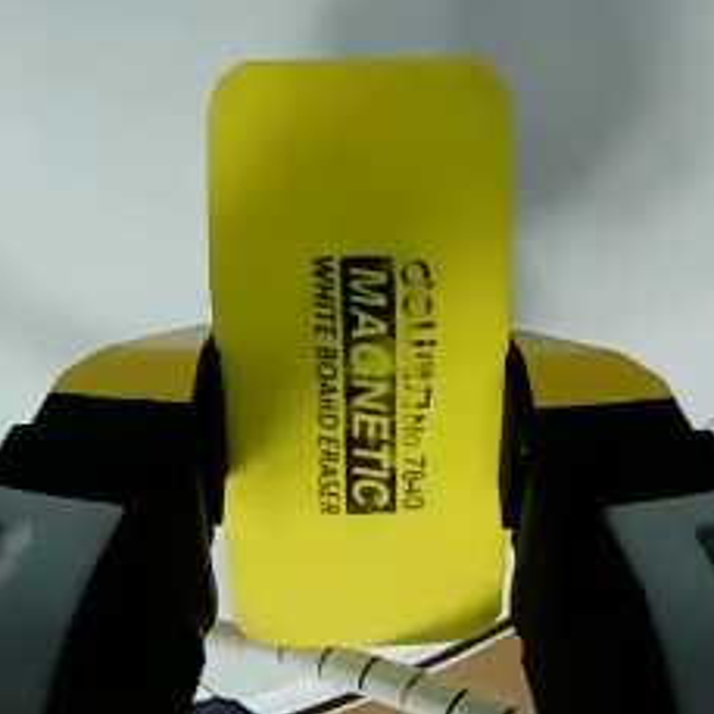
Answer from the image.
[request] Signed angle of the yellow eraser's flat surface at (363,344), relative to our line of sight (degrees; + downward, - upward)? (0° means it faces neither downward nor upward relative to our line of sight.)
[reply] 12
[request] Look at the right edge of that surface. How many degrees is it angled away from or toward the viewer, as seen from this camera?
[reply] Away from the viewer by 1°
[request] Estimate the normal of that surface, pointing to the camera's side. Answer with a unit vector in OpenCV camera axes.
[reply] (0.01, 0.22, -0.97)
